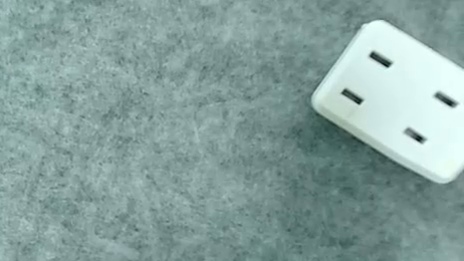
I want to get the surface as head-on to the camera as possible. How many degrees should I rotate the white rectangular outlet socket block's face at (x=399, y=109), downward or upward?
Turn it upward by 4 deg.
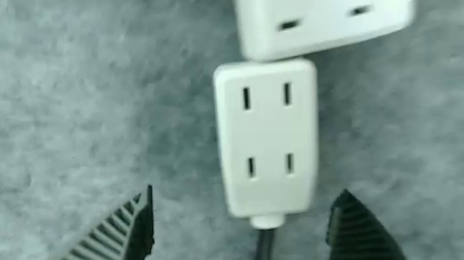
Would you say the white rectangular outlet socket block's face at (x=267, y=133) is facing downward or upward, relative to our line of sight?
Downward.
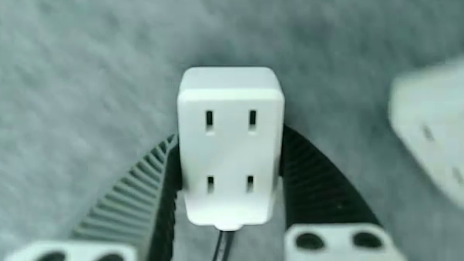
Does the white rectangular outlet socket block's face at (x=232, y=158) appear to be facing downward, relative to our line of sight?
Yes.
